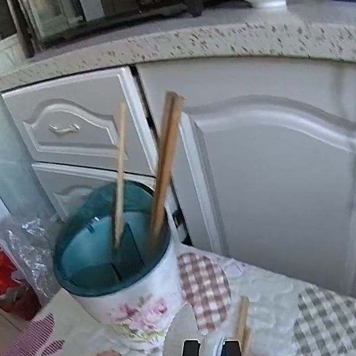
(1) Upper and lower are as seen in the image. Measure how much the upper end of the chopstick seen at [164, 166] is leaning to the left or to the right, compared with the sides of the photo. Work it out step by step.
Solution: Ends: upper [176, 92]; lower [154, 242]
Result: 8 deg right
